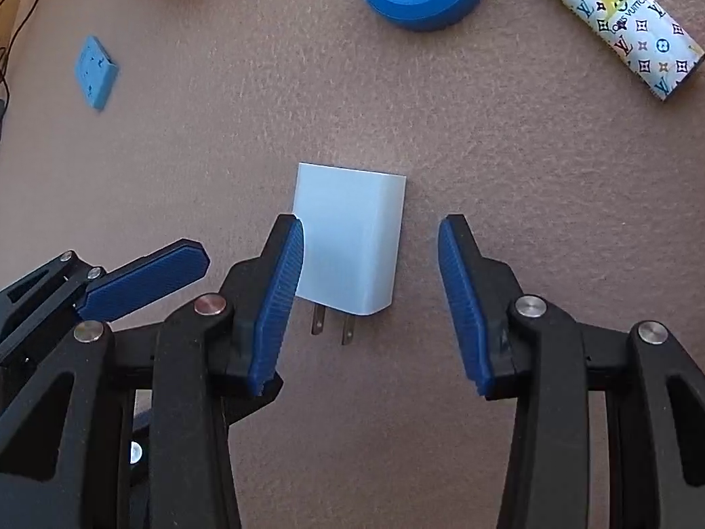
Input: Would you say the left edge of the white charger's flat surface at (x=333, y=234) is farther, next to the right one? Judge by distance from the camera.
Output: Yes
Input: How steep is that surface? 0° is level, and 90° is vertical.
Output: 3°
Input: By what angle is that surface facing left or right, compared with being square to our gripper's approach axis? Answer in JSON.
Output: {"direction": "left", "degrees": 28}
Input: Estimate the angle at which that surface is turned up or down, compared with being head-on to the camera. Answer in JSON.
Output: {"direction": "down", "degrees": 4}
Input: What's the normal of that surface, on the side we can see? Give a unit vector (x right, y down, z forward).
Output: [-0.46, 0.12, -0.88]
